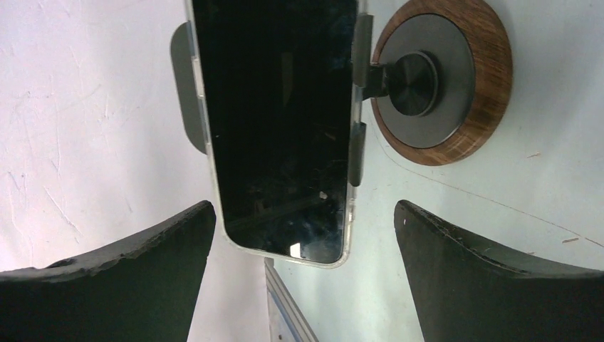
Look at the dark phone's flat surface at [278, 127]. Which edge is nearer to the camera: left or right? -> the right edge
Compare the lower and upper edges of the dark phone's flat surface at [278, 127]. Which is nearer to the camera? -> the upper edge
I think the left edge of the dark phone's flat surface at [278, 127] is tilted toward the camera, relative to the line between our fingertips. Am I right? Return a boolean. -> false
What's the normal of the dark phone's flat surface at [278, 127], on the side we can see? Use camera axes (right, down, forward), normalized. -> x=-0.30, y=0.37, z=-0.88
